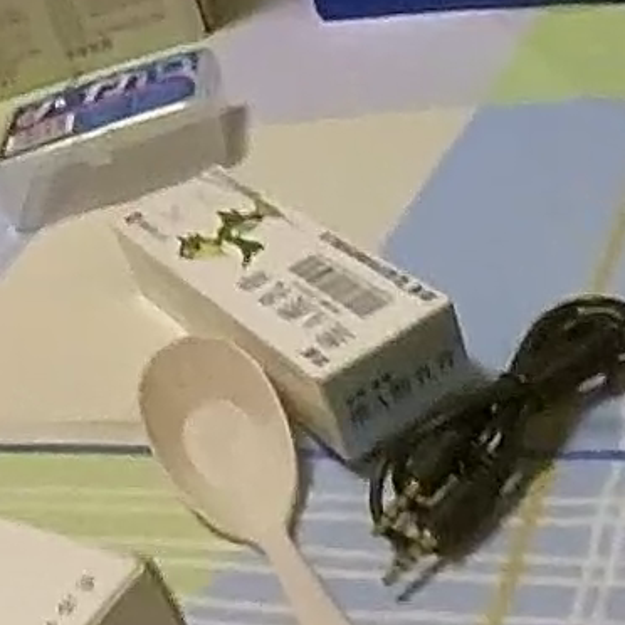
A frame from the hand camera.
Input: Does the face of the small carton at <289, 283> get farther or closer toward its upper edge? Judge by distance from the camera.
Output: Farther
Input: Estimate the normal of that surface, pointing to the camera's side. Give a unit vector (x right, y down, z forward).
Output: (-0.29, -0.79, -0.54)
